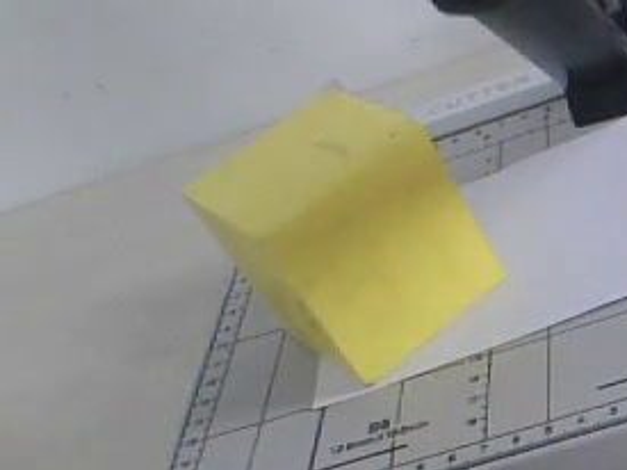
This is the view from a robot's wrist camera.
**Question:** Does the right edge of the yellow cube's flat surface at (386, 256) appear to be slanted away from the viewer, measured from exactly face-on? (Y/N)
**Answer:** Y

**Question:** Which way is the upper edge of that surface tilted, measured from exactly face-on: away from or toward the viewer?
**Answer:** toward

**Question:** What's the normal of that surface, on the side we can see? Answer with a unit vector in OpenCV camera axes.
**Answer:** (0.41, 0.23, -0.88)

